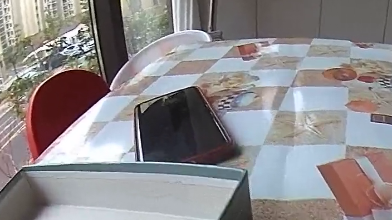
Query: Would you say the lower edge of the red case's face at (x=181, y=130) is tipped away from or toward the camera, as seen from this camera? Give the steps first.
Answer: Normal (right, down, forward): x=-0.19, y=-0.91, z=-0.38
Result: toward
